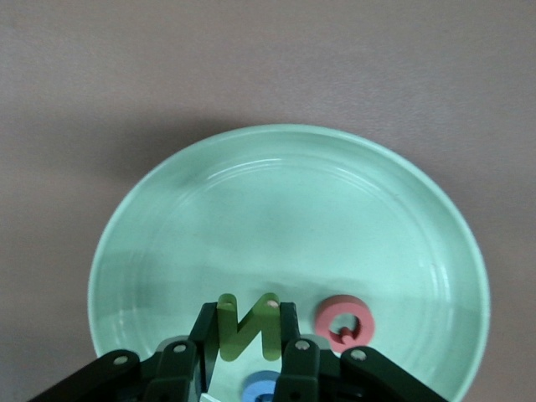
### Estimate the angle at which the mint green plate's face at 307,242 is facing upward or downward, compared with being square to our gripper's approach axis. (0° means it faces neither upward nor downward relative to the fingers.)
Down by 5 degrees.

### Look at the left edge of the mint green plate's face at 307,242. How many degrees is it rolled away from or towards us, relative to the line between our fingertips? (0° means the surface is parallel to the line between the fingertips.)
Away by 3 degrees.

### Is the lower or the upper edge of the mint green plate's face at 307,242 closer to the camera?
Upper.

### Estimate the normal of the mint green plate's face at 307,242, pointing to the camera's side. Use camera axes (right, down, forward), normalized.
[-0.05, 0.20, -0.98]

